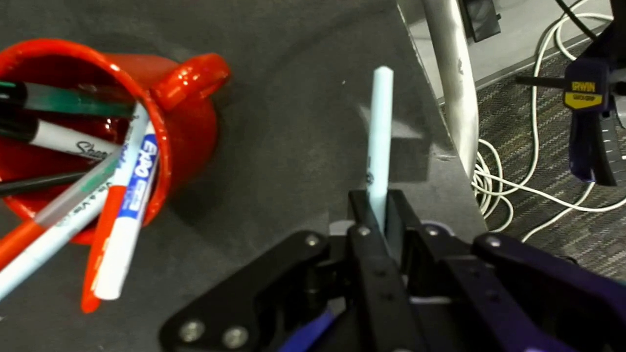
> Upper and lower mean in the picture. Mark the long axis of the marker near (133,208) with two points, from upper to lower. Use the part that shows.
(159,125) and (104,299)
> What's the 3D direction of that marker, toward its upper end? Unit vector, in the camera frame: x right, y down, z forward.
(0.03, -0.86, 0.51)
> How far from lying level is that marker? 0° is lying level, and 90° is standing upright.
48 degrees
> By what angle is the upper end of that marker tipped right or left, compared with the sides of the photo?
right by 17 degrees
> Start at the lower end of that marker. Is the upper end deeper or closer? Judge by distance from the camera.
deeper
